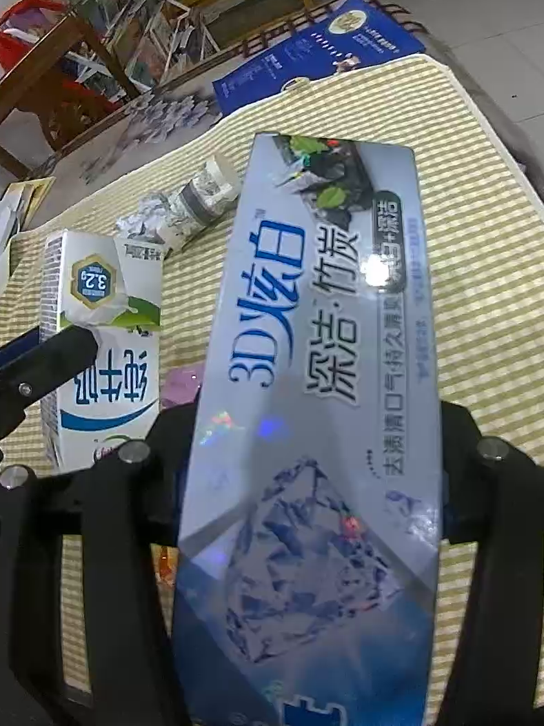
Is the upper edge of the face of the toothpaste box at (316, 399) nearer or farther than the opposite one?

farther

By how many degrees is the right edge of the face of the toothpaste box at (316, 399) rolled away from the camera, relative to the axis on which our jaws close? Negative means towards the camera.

7

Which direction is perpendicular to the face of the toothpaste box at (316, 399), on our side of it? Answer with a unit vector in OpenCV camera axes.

x=0.04, y=-0.35, z=-0.94

